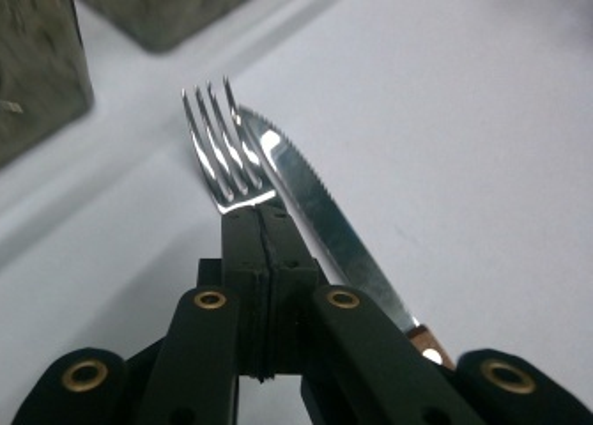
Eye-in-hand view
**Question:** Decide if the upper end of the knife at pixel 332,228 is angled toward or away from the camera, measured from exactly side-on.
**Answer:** away

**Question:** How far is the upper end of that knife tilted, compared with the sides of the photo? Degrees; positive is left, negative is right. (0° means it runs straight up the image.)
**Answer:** 37

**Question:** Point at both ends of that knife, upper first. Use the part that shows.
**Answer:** 241,106 and 439,372

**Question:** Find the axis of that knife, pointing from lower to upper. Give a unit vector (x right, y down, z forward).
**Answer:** [-0.55, -0.78, 0.29]

